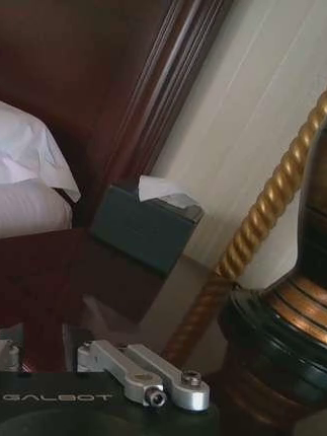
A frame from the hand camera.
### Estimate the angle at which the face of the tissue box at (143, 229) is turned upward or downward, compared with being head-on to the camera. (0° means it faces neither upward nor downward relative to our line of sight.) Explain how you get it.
Normal (right, down, forward): [-0.11, 0.23, -0.97]
Result: 15 deg down

